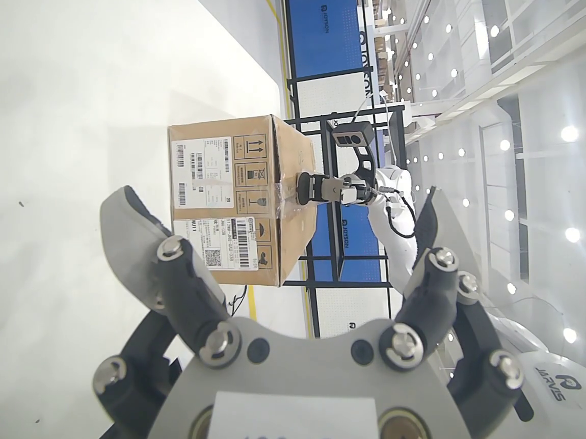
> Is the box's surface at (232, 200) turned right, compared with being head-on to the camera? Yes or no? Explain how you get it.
Normal (right, down, forward): x=-0.24, y=0.18, z=-0.95
Result: No
